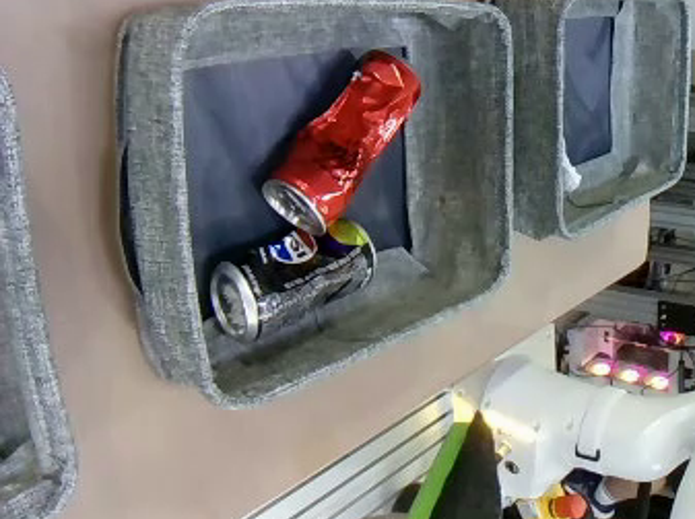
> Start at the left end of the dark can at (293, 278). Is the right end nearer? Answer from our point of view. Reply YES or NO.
NO
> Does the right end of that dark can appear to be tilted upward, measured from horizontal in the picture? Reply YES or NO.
YES
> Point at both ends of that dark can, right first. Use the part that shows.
(373, 248) and (213, 309)
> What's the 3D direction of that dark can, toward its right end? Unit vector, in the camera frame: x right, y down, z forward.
(0.72, -0.26, 0.64)
